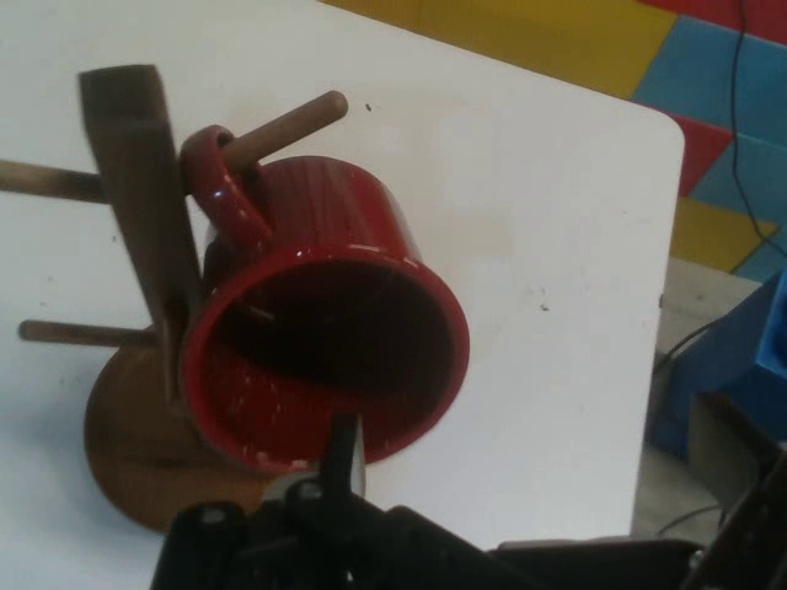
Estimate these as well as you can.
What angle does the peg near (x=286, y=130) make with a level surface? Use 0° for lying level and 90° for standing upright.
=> 28 degrees
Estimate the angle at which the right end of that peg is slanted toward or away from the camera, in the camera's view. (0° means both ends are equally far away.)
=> Toward the camera by 11 degrees
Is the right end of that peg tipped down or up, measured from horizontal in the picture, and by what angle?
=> Up by 28 degrees
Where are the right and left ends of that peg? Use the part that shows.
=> (x=345, y=98) and (x=225, y=163)
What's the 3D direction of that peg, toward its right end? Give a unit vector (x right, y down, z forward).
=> [0.89, -0.43, -0.16]
